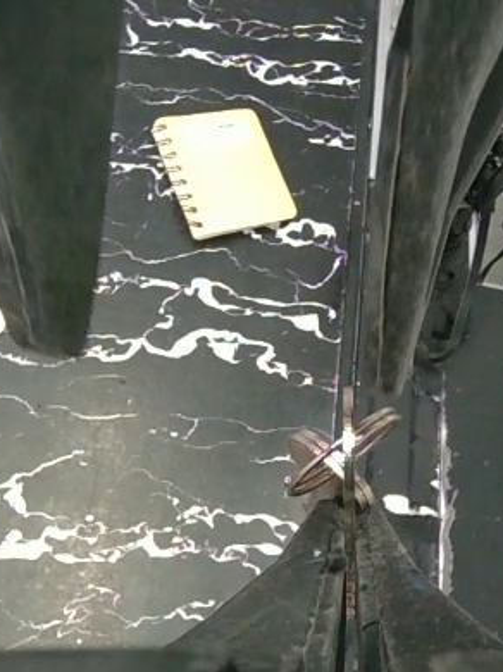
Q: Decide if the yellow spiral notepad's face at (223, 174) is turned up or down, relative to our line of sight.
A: Up.
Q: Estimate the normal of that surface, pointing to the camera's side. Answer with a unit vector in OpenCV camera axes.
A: [0.11, -0.45, -0.89]
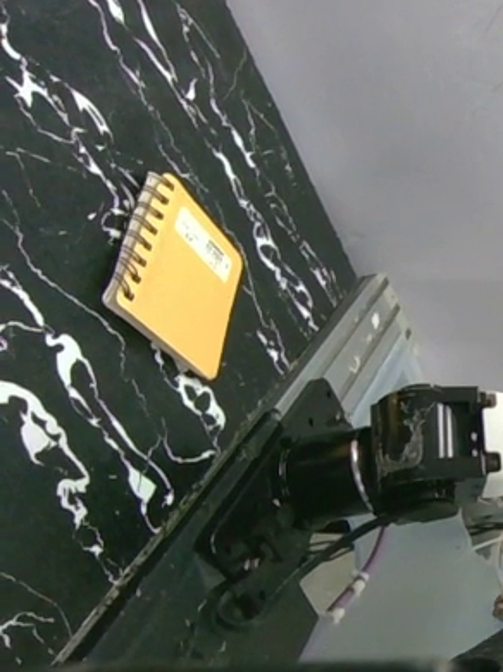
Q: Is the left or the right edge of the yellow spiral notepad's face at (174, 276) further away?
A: The right edge.
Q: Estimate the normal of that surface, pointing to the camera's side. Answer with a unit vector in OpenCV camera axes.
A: [0.84, -0.20, -0.51]
